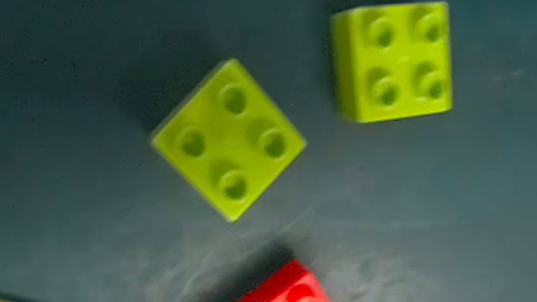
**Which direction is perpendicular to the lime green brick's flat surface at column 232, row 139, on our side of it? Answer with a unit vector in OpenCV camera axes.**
x=0.18, y=0.10, z=-0.98

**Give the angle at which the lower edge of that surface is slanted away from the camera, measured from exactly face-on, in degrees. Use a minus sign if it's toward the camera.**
5

